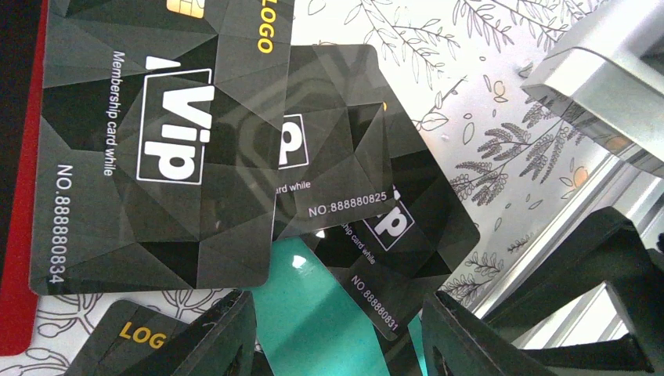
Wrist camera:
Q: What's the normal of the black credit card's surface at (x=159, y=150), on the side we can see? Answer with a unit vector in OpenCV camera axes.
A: [0.40, 0.09, -0.91]
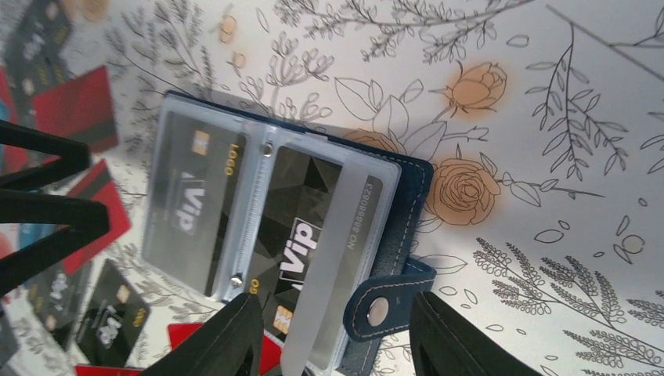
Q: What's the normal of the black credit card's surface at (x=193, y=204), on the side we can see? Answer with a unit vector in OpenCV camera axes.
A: [-0.39, 0.05, -0.92]
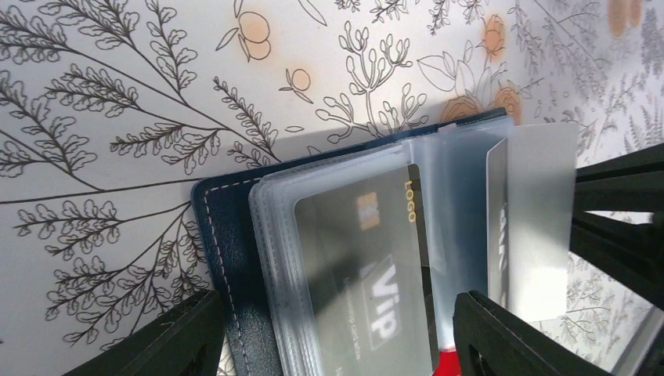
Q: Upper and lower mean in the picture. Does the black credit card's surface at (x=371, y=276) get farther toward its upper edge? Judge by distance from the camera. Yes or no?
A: no
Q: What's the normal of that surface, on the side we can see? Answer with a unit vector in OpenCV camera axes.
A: [0.58, 0.08, -0.81]
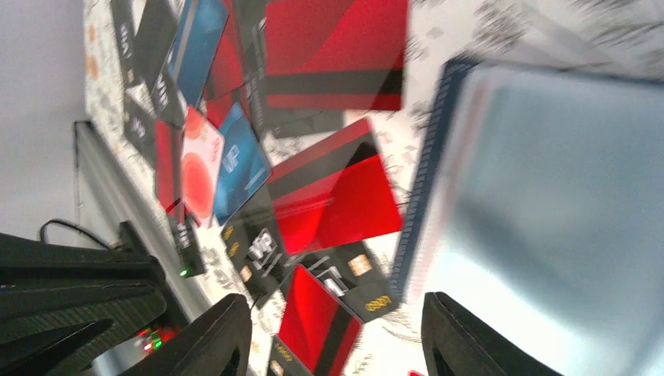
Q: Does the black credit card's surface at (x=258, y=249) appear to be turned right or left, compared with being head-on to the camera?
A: left
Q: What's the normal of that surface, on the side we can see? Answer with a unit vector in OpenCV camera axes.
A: [-0.67, 0.16, -0.73]
